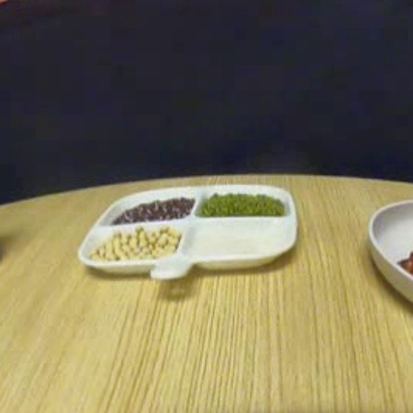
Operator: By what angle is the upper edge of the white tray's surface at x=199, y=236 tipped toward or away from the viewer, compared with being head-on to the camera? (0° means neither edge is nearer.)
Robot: 63° away from the viewer
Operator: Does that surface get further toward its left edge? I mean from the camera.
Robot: yes
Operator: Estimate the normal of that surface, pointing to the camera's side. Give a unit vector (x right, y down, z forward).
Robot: [-0.13, -0.91, -0.38]
